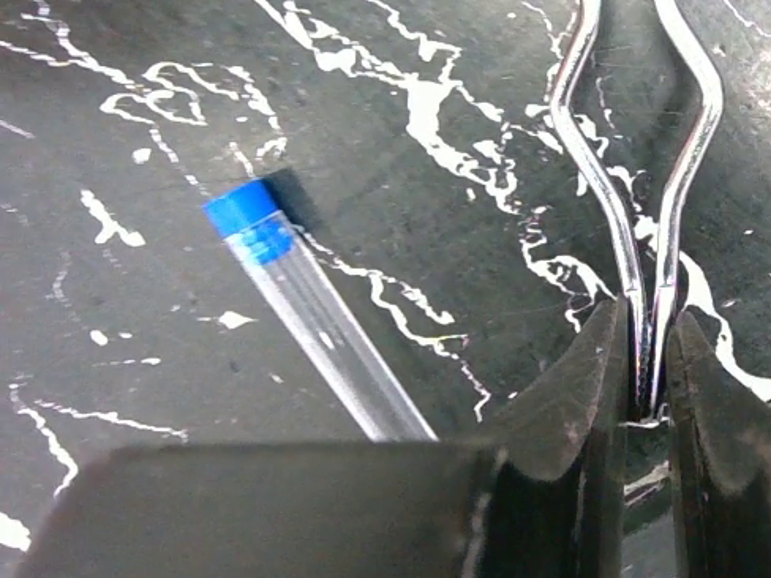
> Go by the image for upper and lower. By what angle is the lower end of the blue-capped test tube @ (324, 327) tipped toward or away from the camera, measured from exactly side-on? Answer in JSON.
{"direction": "away", "degrees": 15}
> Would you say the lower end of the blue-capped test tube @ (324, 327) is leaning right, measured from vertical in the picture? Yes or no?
Yes.
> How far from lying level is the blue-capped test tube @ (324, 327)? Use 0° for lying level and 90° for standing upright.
4 degrees.
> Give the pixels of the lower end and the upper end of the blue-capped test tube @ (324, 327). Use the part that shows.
(416, 454) and (227, 192)
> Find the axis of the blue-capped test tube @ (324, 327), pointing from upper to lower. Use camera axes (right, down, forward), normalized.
x=0.52, y=0.82, z=0.25
